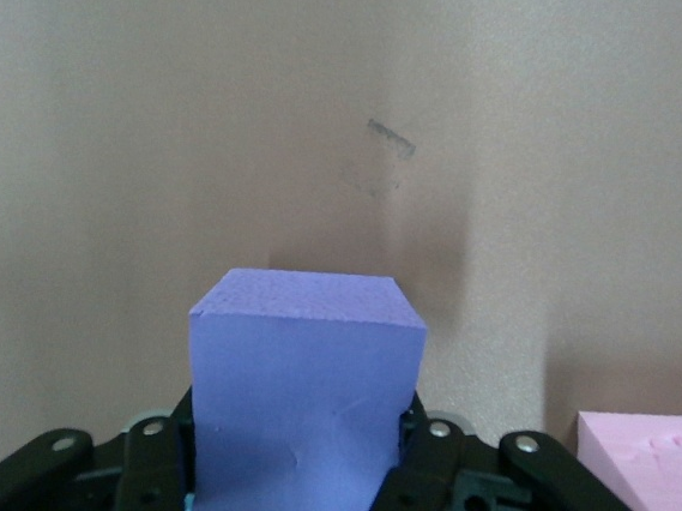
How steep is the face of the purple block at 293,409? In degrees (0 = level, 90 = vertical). 13 deg
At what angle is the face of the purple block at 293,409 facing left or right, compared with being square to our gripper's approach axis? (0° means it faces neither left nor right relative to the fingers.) 2 deg right
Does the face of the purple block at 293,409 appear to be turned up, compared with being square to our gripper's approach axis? No
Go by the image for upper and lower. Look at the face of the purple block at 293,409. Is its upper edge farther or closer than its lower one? Closer
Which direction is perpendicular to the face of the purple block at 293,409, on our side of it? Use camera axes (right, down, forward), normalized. x=0.04, y=0.29, z=-0.96
